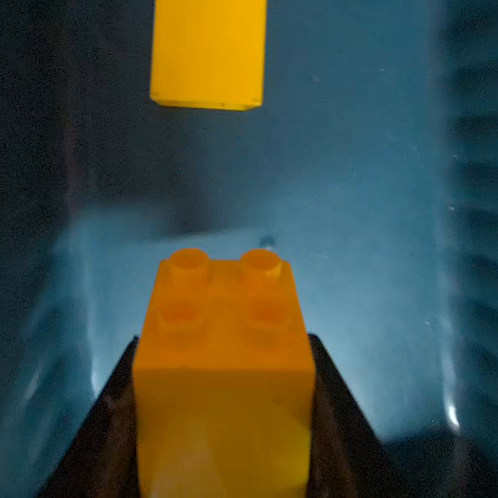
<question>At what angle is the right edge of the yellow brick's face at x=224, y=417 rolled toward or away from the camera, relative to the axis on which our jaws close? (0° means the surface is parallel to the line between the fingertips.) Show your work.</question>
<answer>Normal (right, down, forward): [0.07, 0.42, -0.91]
Line between the fingertips: [1.00, -0.01, 0.07]
Result: 0 deg</answer>
